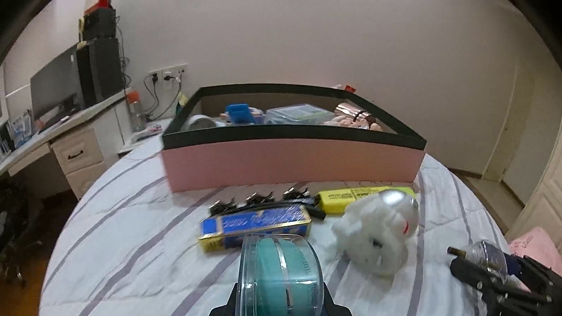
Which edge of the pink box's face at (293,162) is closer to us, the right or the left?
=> Left
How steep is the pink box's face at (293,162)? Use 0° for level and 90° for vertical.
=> 88 deg
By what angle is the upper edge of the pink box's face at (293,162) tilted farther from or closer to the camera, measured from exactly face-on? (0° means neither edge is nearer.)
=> Closer by 28 deg
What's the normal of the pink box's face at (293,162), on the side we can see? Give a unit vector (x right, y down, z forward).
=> x=0.17, y=0.44, z=-0.88
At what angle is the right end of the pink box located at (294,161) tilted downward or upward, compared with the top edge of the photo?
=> Up by 2 deg
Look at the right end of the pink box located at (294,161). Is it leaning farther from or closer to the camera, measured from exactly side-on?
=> Farther
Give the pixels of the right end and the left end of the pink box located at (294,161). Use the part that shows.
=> (424,166) and (163,174)
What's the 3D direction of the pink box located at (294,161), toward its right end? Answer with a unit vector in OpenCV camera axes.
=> x=0.98, y=-0.04, z=0.17
